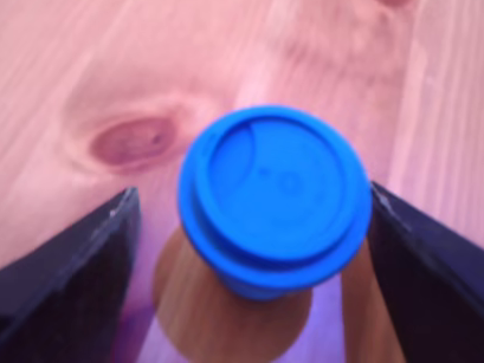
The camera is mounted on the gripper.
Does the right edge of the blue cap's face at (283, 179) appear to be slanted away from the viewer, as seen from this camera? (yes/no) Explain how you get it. Normal (right, down, forward): x=0.07, y=-0.40, z=-0.91
Result: Yes.
